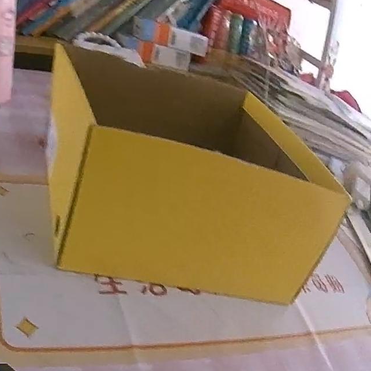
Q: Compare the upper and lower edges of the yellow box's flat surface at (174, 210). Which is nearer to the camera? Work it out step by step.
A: Normal (right, down, forward): [0.28, 0.54, -0.79]
Result: The upper edge.
